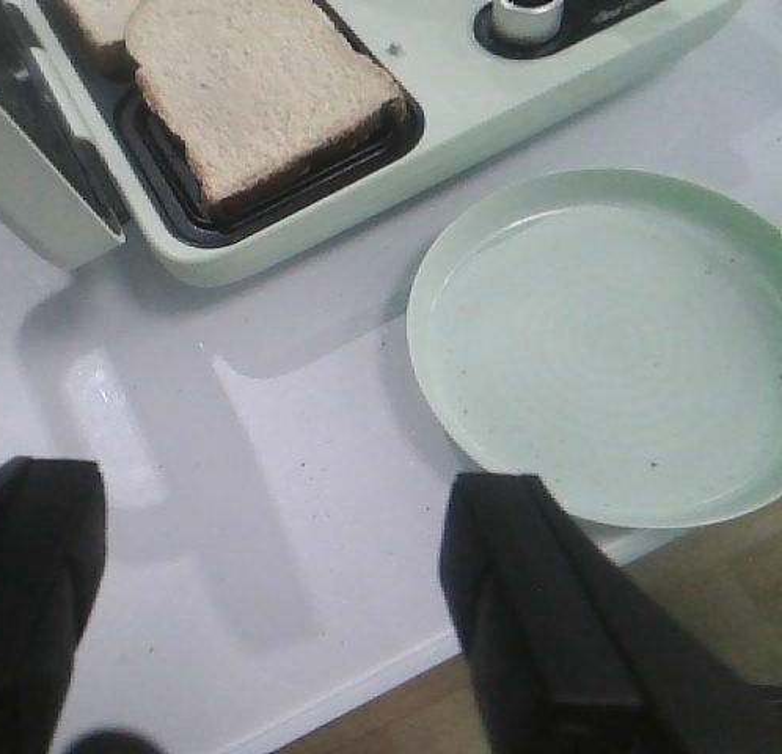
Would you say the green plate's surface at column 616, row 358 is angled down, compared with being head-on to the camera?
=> No
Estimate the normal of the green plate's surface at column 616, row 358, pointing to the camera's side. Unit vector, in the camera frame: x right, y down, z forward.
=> [-0.02, -0.43, -0.90]
